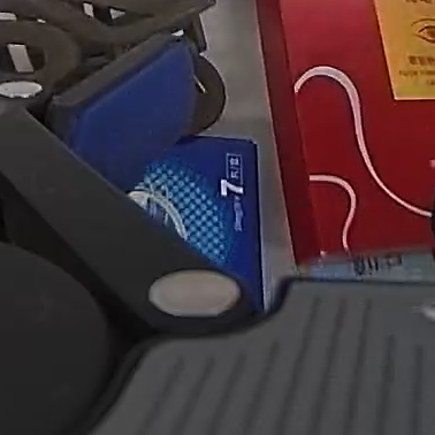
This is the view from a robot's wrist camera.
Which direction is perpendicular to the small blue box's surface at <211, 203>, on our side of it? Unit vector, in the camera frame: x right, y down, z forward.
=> (0.22, -0.21, -0.95)
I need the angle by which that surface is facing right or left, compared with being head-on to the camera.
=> 13 degrees right.
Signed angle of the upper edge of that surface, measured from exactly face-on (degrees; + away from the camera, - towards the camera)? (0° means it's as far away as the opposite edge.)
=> 13
